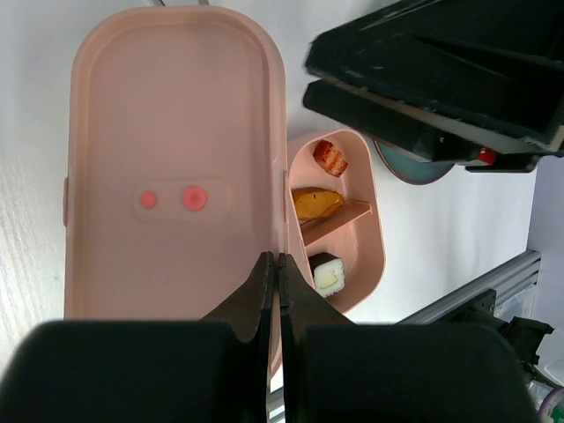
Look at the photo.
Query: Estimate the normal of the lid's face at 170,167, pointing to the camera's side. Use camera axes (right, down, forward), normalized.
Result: (-0.04, -0.03, -1.00)
